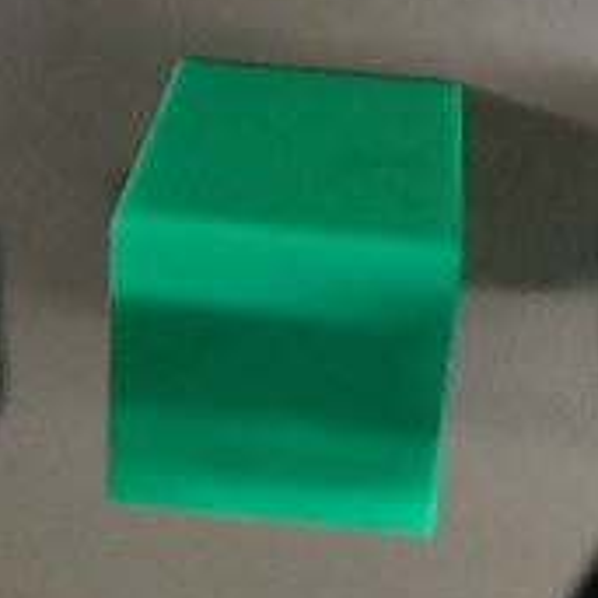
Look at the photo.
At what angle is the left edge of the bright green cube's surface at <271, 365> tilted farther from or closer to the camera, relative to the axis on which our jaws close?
4° farther.
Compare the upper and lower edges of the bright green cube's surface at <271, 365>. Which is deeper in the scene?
Lower.
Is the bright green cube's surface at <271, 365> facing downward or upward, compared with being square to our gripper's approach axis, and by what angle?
6° down.
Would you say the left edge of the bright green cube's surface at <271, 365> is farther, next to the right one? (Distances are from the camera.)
Yep.
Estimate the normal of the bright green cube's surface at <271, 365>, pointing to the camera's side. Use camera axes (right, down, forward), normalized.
[-0.11, 0.55, -0.83]
